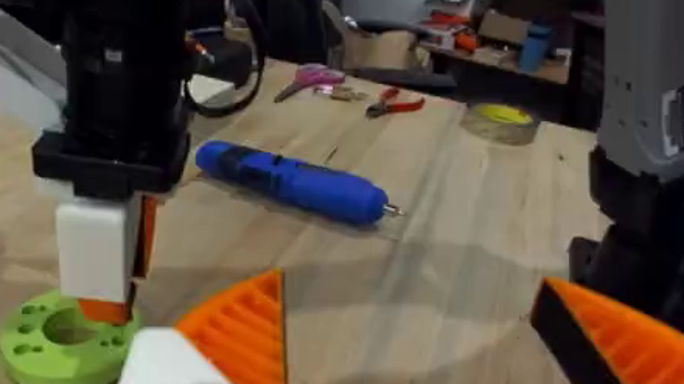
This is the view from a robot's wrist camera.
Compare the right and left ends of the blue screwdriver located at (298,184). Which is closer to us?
The right end.
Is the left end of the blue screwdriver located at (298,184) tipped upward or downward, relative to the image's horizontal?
Upward.
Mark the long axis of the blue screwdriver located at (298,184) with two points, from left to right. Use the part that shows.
(197,151) and (400,216)
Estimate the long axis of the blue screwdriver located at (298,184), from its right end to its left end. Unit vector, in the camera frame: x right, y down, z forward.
x=-0.91, y=-0.29, z=0.29
